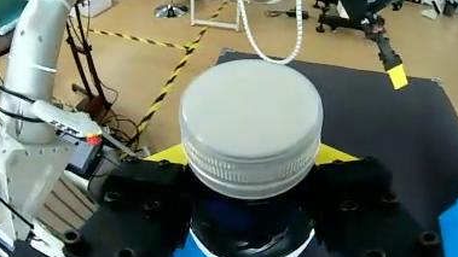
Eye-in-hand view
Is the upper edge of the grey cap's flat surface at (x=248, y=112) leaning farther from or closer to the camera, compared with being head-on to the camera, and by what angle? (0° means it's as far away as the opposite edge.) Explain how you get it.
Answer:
Normal (right, down, forward): x=-0.08, y=-0.54, z=-0.84
Result: Farther by 36°.
